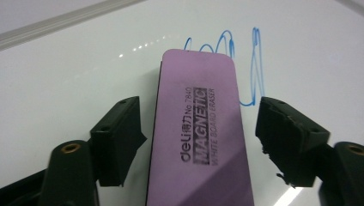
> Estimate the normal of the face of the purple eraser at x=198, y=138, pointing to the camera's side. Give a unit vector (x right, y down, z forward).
[0.11, -0.50, -0.86]
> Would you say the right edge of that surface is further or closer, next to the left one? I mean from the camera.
Further.
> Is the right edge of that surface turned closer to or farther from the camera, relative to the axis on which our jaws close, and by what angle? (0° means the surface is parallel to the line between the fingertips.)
6 degrees farther.
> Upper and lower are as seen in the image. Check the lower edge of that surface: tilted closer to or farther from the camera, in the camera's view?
Closer.
